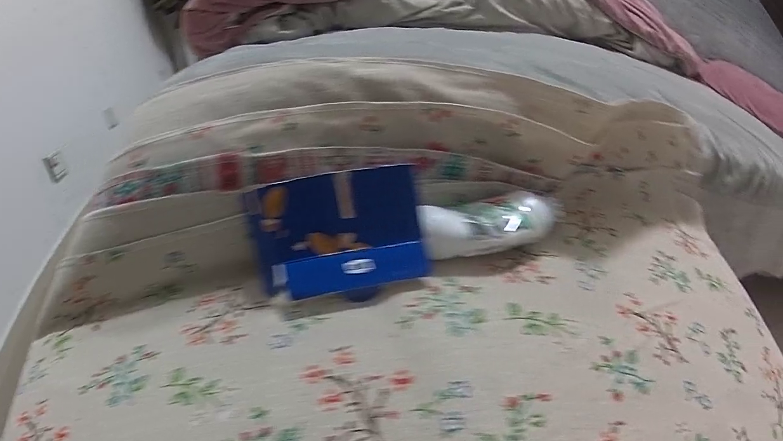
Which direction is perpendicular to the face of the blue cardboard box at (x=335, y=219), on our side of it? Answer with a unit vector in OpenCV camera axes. (0.24, 0.06, -0.97)
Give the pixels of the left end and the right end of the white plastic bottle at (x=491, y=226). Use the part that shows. (x=424, y=243) and (x=558, y=210)
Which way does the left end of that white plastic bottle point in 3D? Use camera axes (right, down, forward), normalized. (-0.92, 0.25, -0.30)
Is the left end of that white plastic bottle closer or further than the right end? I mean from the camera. Closer.
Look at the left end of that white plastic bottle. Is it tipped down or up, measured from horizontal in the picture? Down.
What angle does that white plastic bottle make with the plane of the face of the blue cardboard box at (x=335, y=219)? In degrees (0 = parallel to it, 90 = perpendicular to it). 5°.
